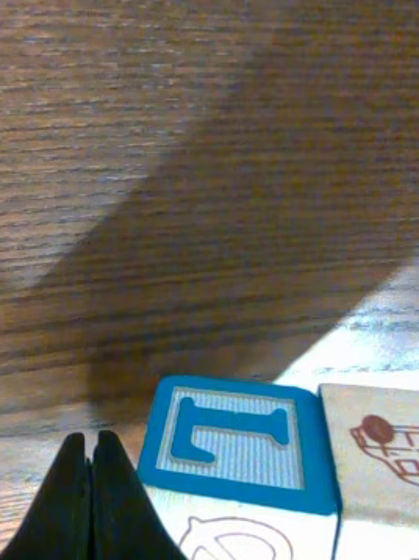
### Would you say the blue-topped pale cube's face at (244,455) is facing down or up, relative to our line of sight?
up

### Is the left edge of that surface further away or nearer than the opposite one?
nearer

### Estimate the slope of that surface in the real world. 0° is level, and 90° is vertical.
84 degrees

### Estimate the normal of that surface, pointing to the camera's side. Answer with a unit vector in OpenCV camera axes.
[0.08, -0.87, -0.48]

